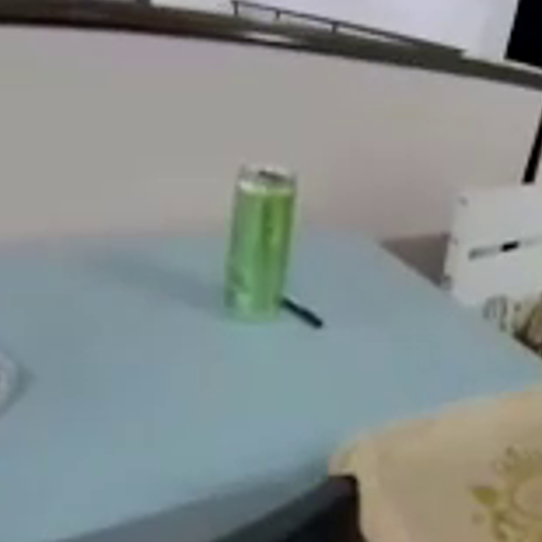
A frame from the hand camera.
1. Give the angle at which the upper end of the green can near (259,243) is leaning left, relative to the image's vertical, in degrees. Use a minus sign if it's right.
-6
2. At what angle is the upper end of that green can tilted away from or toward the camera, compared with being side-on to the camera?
Toward by 25°
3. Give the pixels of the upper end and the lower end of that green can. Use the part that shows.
(267,170) and (252,317)
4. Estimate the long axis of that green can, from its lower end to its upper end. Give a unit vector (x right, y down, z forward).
x=0.09, y=-0.88, z=-0.47
